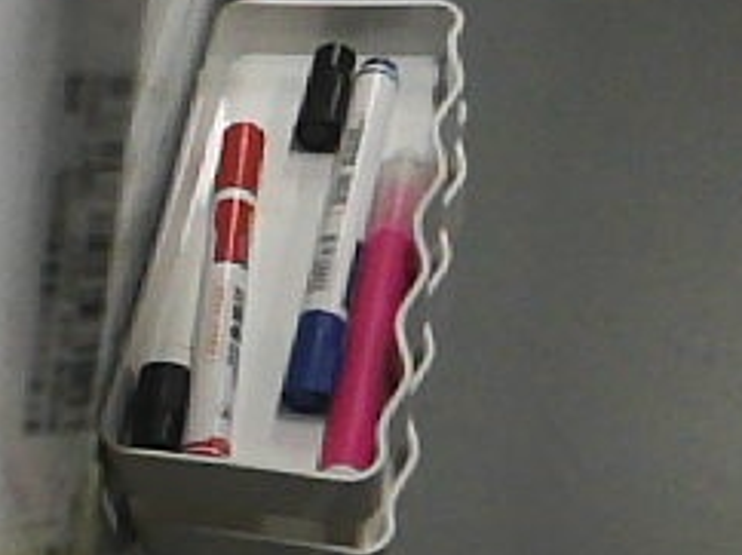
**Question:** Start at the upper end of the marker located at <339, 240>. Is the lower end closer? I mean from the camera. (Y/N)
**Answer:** Y

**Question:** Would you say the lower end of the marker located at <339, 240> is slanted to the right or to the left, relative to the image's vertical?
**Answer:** Left

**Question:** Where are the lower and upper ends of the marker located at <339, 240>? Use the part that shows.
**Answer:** <300, 412> and <380, 58>

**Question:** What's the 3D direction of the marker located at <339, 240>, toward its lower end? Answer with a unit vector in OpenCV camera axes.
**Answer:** (-0.14, 0.79, -0.60)

